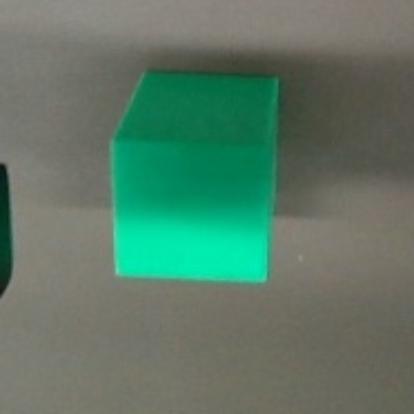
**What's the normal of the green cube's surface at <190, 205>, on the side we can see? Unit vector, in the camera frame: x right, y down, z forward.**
(-0.13, 0.46, -0.88)

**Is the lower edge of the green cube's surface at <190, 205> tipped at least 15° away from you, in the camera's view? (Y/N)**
Y

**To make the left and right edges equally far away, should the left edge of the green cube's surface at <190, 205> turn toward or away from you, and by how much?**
turn it toward me by 9°

